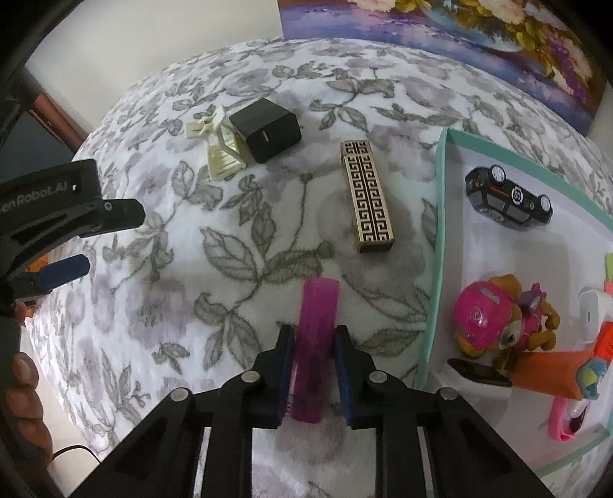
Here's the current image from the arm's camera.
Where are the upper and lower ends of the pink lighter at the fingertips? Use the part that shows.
x=321, y=277 and x=305, y=423
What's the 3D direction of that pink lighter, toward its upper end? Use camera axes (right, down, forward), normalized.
[0.11, -0.97, 0.22]
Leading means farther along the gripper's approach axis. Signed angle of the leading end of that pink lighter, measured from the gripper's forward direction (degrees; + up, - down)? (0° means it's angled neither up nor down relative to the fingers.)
67
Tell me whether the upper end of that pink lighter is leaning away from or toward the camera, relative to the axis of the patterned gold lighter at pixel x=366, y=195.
toward
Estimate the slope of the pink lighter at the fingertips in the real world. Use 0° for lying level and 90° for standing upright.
7°
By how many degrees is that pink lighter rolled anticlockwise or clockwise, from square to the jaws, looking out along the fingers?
clockwise by 6°
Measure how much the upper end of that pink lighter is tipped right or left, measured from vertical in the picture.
right by 6°
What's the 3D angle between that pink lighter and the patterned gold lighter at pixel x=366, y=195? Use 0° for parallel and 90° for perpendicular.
14°
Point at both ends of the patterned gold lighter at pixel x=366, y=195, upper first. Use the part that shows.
x=352, y=139 and x=378, y=251
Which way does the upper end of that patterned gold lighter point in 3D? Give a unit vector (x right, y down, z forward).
[-0.08, -0.93, 0.36]
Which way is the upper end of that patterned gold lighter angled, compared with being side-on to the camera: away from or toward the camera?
away
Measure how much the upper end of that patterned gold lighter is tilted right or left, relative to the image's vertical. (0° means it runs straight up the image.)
left by 13°
